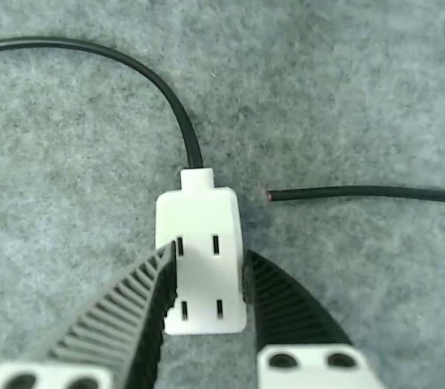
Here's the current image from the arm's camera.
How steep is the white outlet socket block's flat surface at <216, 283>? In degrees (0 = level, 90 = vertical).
12 deg.
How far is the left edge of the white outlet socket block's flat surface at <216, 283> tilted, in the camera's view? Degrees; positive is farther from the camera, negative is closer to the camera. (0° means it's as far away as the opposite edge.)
4
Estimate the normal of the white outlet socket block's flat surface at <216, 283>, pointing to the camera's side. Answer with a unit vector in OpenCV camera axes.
(-0.06, -0.05, -1.00)
